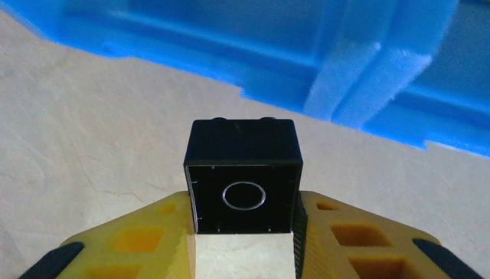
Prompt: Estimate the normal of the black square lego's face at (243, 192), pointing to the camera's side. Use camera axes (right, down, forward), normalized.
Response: (0.01, 0.60, -0.80)

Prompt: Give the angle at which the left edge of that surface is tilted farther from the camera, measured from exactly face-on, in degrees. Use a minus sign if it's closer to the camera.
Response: 0

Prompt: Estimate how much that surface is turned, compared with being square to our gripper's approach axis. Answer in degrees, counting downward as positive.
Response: 2

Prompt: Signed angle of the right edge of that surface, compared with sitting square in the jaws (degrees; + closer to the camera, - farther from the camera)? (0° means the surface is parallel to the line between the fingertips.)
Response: 0

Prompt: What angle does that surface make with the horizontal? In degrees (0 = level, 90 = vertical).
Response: 20 degrees.

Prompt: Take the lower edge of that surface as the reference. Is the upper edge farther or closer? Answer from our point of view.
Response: Closer.

